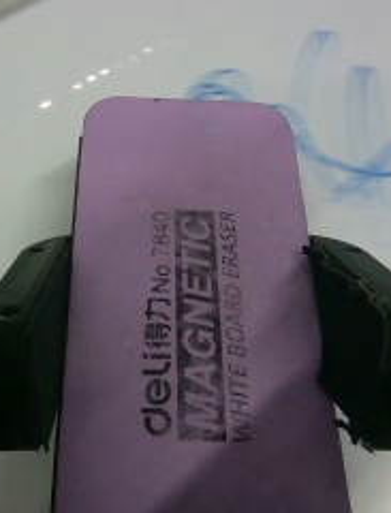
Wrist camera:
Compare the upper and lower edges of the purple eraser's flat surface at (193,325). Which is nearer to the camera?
Lower

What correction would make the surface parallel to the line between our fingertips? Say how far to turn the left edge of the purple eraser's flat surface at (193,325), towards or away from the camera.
Turn it away from the camera by 3 degrees

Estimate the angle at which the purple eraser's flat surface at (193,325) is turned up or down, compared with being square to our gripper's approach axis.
Up by 41 degrees

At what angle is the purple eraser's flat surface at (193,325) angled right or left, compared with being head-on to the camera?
Right by 8 degrees

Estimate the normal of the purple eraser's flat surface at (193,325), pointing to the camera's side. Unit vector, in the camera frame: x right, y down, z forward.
x=0.14, y=-0.39, z=-0.91

